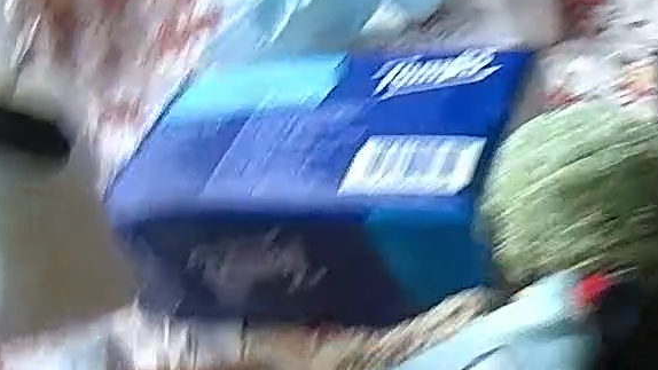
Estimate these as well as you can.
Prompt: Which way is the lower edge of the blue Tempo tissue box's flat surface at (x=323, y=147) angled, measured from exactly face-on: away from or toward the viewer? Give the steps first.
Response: Normal (right, down, forward): x=-0.33, y=-0.74, z=-0.58
Result: Toward

